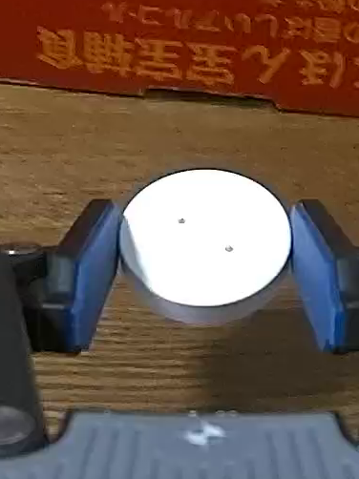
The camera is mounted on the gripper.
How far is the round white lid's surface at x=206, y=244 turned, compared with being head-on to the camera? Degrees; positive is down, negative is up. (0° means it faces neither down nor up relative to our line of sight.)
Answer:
-37
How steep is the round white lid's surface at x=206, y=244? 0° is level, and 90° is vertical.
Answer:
5 degrees.
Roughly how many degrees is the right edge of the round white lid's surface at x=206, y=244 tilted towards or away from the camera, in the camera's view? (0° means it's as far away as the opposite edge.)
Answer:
Away by 2 degrees.
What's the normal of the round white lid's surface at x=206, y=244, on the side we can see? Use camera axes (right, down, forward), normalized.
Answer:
x=0.01, y=-0.60, z=-0.80
